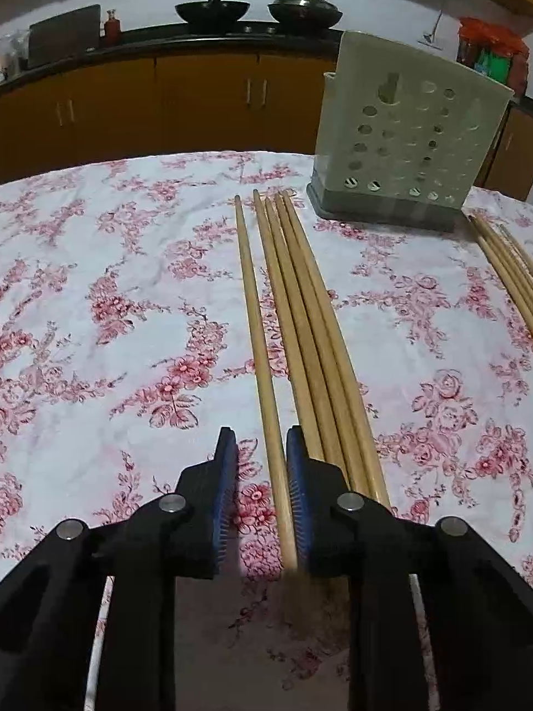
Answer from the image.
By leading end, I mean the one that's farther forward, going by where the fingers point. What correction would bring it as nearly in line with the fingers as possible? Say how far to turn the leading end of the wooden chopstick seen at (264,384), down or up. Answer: Turn it down by 38°.
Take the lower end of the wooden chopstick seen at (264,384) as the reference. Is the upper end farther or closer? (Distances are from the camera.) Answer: Farther.
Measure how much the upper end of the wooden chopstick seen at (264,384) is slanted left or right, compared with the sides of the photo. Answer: Left by 8°.
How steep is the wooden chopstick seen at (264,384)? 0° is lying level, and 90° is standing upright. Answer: 0°.
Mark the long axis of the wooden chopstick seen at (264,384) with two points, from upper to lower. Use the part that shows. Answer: (236,195) and (292,571)
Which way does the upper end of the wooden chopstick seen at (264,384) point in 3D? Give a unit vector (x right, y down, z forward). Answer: [-0.13, -0.80, 0.58]
